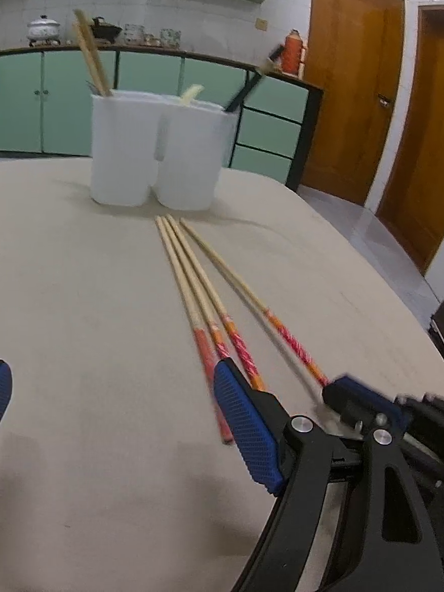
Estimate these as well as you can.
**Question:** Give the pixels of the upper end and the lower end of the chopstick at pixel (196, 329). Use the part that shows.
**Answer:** (158, 216) and (228, 443)

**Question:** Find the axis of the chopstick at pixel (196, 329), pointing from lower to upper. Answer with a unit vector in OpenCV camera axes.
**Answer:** x=-0.31, y=-0.68, z=0.66

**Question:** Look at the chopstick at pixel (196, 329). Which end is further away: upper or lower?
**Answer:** upper

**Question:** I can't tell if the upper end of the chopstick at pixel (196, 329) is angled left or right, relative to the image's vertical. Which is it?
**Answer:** left

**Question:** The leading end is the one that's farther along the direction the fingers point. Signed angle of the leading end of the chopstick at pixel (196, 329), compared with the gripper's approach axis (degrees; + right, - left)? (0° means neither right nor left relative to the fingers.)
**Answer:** -3

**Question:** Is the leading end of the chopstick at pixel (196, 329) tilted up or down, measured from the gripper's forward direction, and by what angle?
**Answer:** up by 25 deg

